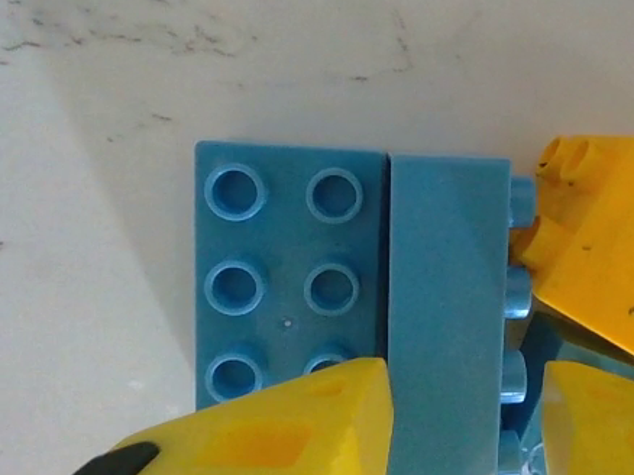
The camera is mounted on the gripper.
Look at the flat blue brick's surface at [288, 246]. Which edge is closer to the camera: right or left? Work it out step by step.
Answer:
Normal (right, down, forward): (-0.10, 0.17, -0.98)
Result: Right
